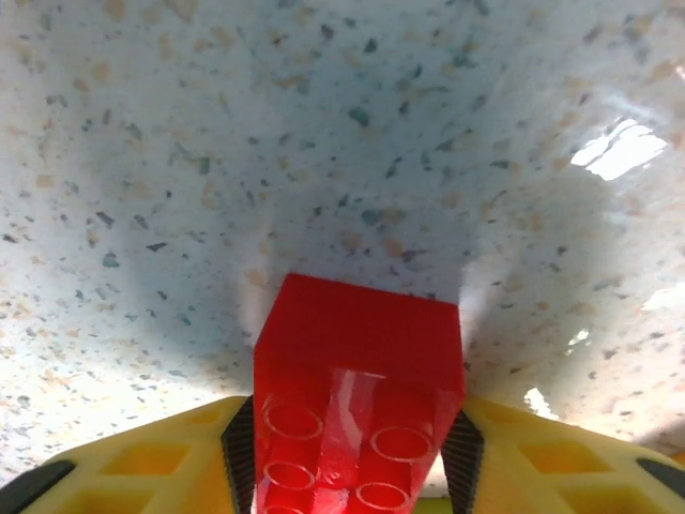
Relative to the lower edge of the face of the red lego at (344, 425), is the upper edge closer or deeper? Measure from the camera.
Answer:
Closer
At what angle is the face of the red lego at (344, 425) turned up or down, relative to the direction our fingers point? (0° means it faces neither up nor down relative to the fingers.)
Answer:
7° down
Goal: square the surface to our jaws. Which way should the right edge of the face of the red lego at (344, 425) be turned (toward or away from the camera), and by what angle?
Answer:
Turn it 9° away from the camera
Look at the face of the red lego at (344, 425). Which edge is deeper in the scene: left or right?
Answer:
Left
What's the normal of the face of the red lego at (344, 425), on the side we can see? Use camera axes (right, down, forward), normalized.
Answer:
x=-0.17, y=0.53, z=-0.83
